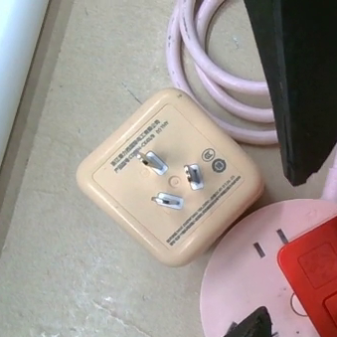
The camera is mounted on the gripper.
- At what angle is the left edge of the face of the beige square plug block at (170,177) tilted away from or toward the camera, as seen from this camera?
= Away from the camera by 13°.
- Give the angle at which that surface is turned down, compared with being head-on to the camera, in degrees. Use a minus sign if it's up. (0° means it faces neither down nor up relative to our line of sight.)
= -5
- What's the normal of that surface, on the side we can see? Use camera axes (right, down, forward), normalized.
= (-0.22, -0.10, -0.97)
